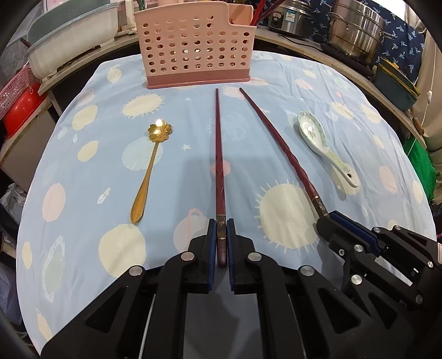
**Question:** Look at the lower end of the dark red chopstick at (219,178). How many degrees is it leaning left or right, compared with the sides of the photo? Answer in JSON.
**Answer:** {"direction": "right", "degrees": 2}

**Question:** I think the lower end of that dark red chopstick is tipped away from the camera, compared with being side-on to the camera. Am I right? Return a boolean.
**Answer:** False

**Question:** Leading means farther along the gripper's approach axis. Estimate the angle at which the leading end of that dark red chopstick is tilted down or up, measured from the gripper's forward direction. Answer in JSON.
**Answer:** {"direction": "up", "degrees": 41}

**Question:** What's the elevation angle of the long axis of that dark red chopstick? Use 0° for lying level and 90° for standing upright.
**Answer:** 2°

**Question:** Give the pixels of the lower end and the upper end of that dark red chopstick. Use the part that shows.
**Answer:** (222,267) and (217,88)

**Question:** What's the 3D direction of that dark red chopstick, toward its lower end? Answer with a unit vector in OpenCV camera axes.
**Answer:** x=0.03, y=0.83, z=-0.55

